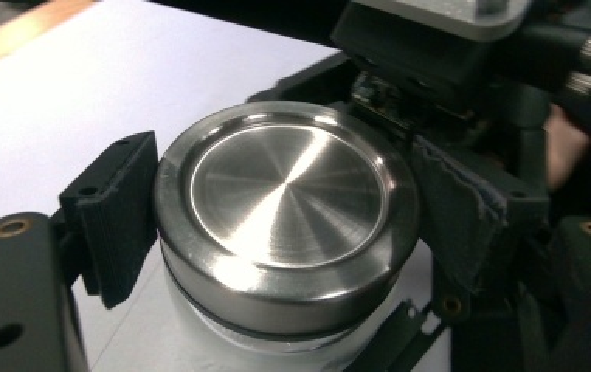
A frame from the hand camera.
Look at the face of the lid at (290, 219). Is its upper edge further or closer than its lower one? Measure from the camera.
further
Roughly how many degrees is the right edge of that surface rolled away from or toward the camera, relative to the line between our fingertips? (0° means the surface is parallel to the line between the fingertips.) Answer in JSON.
{"direction": "away", "degrees": 2}
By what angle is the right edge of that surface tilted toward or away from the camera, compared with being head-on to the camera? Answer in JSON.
{"direction": "away", "degrees": 7}
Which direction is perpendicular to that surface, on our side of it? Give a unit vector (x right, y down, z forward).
x=0.11, y=-0.62, z=-0.78
